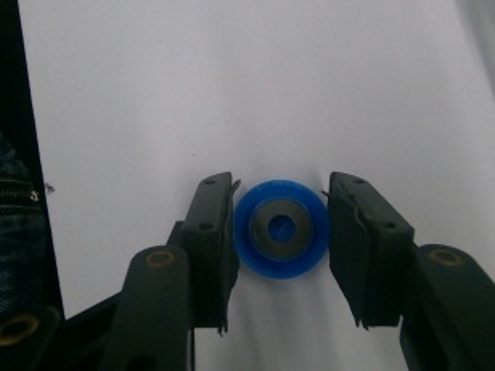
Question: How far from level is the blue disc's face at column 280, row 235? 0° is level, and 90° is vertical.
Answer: 8°

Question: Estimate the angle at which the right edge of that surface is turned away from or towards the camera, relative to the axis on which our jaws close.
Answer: Towards by 3°

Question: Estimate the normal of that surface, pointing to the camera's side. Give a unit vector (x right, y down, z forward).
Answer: [-0.05, 0.04, -1.00]

